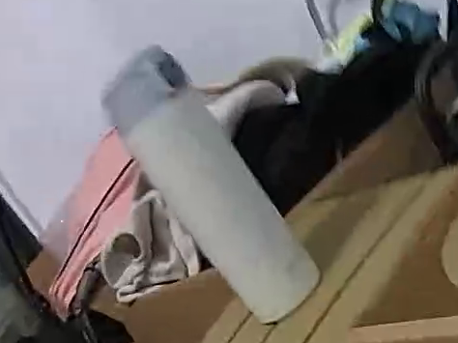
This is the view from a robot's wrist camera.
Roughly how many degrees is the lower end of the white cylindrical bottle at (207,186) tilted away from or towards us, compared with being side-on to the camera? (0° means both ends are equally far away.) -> 10 degrees away
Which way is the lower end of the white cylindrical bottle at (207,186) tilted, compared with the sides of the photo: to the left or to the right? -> Right
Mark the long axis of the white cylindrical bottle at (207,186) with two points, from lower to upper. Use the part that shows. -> (297,306) and (126,63)
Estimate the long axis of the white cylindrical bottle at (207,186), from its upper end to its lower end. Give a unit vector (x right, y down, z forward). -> [0.59, 0.79, 0.16]
